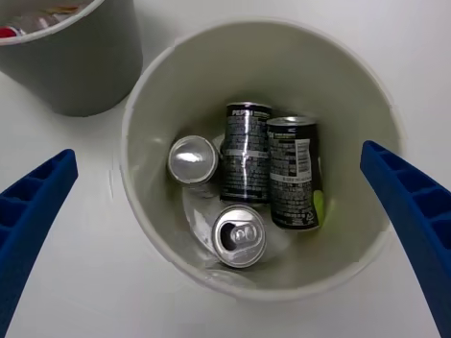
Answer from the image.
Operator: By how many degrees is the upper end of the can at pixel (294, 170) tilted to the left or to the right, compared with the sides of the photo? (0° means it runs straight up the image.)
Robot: 5 deg left.
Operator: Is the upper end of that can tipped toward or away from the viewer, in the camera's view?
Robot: Toward.
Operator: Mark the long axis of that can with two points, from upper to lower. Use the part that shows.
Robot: (290, 116) and (299, 230)
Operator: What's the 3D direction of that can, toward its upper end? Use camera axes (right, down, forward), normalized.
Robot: (-0.07, -0.97, -0.22)
